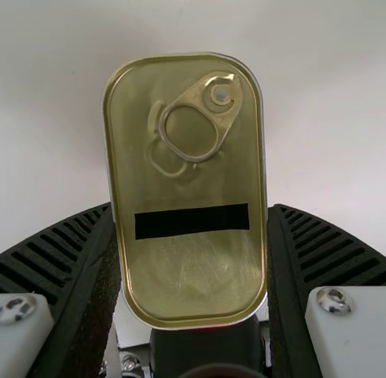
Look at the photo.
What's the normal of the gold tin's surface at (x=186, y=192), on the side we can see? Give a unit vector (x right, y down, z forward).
(-0.03, 0.12, -0.99)

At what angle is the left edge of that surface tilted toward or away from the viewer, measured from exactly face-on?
Away by 3 degrees

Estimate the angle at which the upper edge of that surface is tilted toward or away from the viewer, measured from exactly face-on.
Toward by 8 degrees

